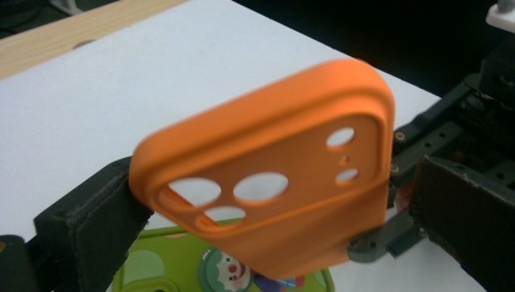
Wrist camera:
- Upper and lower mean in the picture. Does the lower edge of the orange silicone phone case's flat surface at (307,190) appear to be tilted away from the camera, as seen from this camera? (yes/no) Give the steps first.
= Normal (right, down, forward): x=0.20, y=0.73, z=-0.65
Result: Yes.
